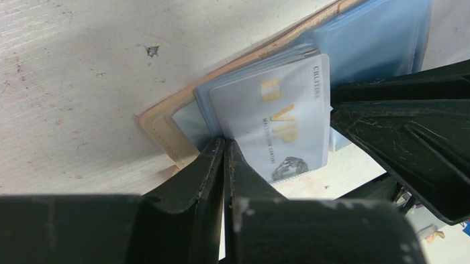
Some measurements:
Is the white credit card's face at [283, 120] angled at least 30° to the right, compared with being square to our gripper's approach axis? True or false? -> false
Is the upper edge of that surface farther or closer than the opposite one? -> closer
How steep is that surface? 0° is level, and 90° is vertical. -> 10°
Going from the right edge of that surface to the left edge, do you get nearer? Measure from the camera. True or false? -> true
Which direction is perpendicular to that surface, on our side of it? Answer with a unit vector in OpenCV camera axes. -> (0.26, 0.66, -0.70)
